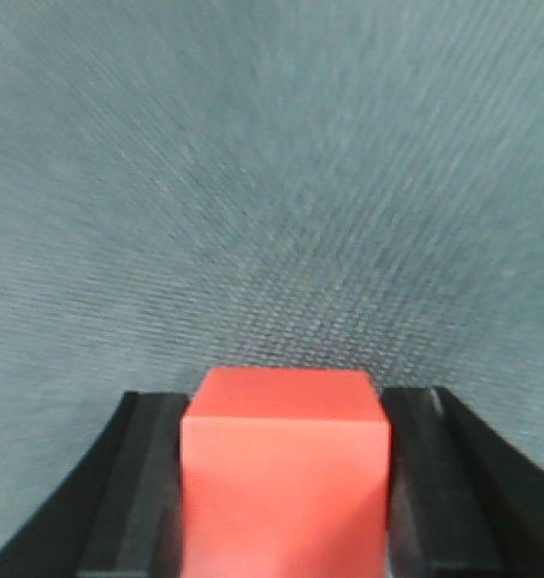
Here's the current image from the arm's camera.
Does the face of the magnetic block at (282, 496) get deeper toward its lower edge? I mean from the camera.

yes

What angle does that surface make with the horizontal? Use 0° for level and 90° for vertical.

4°

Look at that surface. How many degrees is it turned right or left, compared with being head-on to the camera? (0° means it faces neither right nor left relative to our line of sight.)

right by 2°

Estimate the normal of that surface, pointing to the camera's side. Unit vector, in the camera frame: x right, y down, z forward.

(0.02, 0.14, -0.99)

